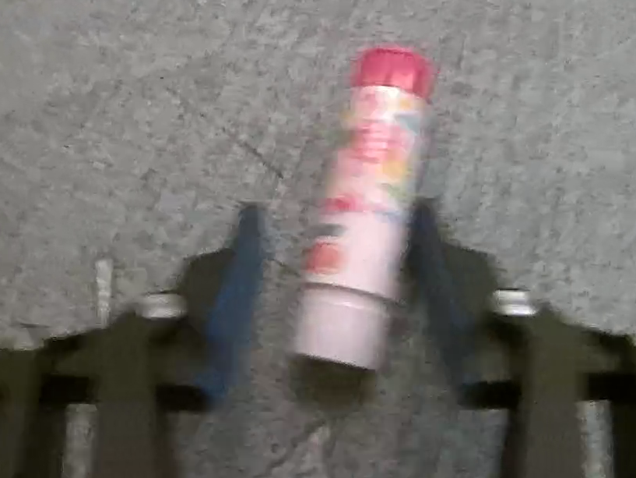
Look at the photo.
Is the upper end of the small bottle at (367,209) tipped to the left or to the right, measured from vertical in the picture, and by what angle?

13 degrees right

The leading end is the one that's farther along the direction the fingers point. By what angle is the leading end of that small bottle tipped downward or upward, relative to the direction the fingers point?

44 degrees up

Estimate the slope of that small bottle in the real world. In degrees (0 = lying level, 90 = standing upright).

3 degrees

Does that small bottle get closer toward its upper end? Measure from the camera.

no

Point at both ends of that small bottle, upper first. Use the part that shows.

(401,48) and (330,368)

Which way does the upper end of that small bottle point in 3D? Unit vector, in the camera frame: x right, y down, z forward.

(0.24, -0.94, 0.23)

